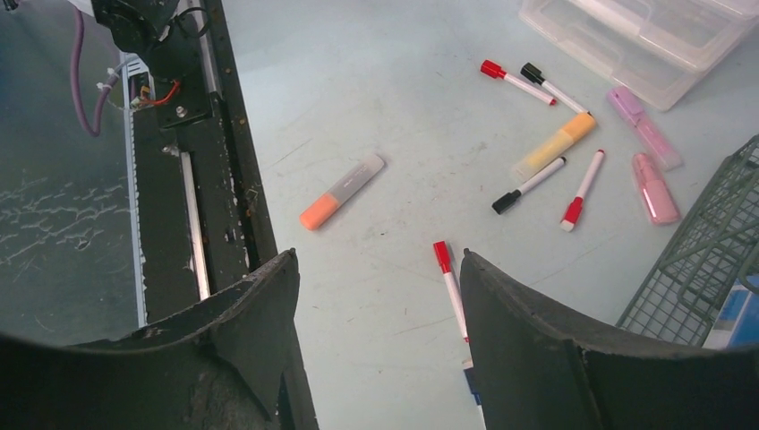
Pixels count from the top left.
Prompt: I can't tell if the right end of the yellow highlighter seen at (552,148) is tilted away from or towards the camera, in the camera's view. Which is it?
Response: Away

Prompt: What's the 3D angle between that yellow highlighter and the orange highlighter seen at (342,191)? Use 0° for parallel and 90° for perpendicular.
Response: 14 degrees

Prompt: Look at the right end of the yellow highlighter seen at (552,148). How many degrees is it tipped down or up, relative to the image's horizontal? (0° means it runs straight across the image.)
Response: Up by 39 degrees

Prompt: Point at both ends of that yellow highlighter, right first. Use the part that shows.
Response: (592,116) and (515,178)

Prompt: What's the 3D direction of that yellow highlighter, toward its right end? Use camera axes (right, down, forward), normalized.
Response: [0.78, -0.61, 0.11]

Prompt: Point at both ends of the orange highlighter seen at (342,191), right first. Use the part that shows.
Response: (379,156) and (304,226)

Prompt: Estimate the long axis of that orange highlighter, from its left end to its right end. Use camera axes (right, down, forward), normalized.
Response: [0.67, -0.67, 0.31]

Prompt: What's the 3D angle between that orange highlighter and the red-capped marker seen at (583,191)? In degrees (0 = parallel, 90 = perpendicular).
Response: 11 degrees

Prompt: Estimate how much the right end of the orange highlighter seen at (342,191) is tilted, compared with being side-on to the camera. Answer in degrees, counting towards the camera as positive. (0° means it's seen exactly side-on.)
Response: -17

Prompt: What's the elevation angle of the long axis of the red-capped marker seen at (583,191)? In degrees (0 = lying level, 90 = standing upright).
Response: 2 degrees

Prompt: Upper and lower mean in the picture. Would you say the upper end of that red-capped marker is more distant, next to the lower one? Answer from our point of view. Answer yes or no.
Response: Yes

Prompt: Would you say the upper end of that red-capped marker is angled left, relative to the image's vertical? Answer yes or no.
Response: No

